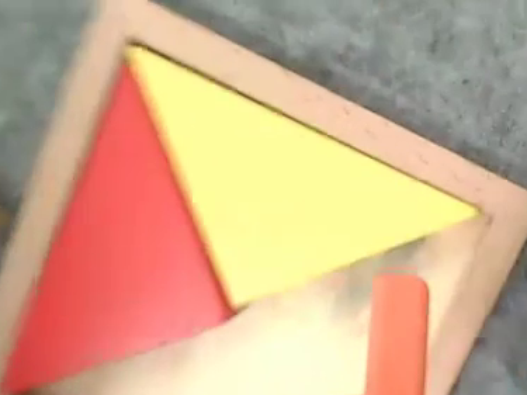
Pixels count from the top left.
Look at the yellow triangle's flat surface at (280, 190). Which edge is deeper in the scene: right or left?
The left edge
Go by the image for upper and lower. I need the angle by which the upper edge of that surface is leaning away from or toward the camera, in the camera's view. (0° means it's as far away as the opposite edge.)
2° away from the camera
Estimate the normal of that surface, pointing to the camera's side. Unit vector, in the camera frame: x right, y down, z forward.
[-0.27, -0.02, -0.96]
